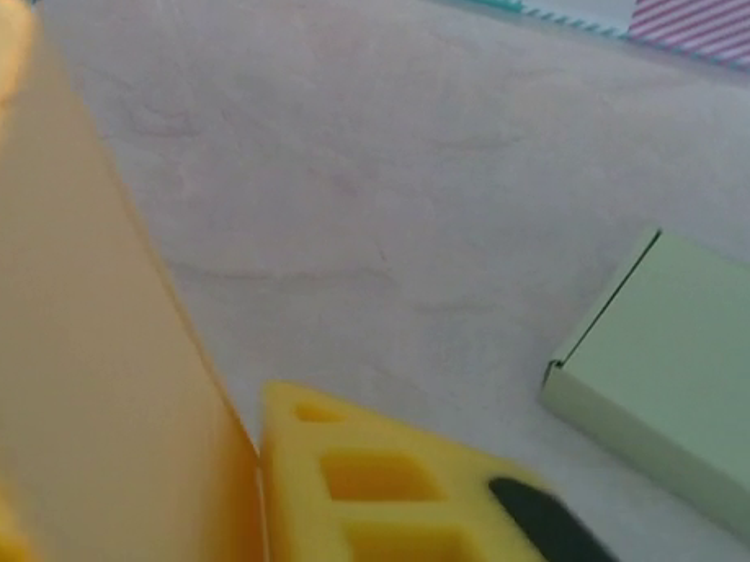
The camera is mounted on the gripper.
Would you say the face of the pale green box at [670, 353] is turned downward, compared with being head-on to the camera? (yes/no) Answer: No
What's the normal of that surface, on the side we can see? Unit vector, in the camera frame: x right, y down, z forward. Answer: [-0.04, -0.53, -0.84]
